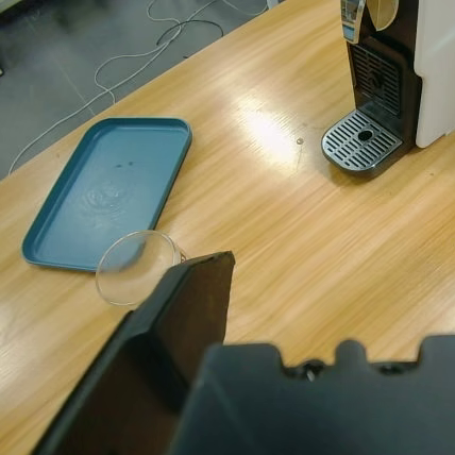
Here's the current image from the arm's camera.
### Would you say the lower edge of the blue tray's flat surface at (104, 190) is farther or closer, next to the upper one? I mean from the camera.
Closer.

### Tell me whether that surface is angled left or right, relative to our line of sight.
Left.

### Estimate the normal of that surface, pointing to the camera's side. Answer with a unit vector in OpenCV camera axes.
[-0.40, -0.50, -0.77]

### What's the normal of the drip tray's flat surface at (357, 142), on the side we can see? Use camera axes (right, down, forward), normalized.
[-0.39, -0.50, -0.77]

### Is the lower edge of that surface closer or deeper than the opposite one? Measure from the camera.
Closer.

